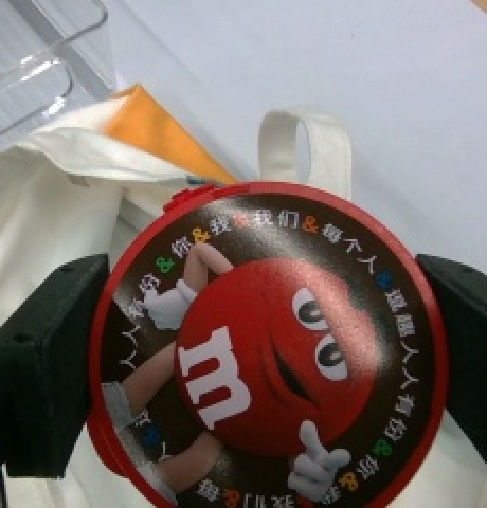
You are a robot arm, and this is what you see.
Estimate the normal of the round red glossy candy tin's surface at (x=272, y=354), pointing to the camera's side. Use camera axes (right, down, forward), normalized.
(0.02, -0.09, -1.00)
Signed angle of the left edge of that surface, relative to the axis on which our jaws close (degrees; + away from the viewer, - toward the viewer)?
2
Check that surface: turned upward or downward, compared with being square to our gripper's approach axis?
Up.
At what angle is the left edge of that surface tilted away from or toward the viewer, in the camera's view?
Toward by 5°.
